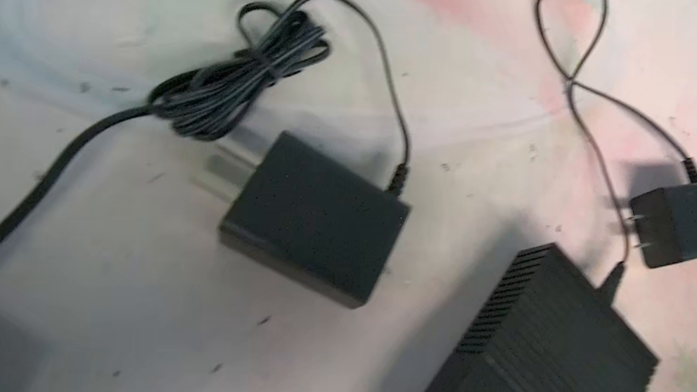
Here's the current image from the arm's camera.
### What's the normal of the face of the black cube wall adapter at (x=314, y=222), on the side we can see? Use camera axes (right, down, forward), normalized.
x=0.19, y=-0.23, z=-0.95

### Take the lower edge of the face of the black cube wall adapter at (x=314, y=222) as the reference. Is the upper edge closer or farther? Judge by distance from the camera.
farther

